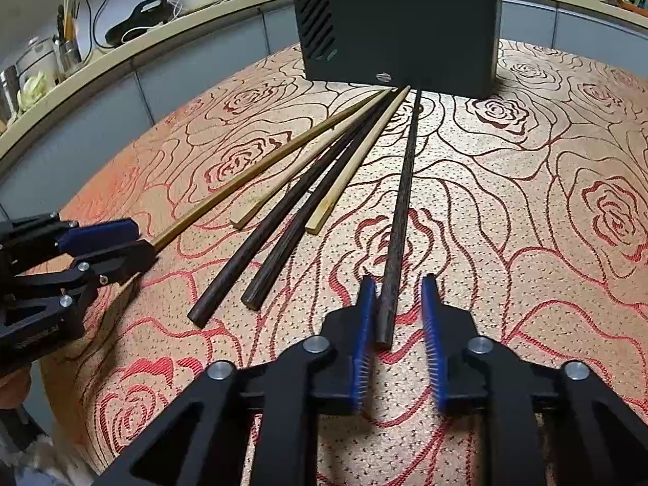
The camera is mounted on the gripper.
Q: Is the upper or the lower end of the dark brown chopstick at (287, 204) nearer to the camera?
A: lower
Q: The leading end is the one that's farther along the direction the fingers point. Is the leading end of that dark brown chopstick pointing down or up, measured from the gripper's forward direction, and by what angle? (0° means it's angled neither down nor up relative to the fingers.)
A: up by 29°
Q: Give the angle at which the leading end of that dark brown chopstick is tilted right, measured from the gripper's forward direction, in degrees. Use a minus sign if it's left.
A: 24
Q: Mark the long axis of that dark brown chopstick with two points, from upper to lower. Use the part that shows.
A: (393, 93) and (192, 322)
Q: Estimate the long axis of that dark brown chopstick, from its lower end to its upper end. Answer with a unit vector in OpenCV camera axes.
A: [0.50, -0.71, 0.50]
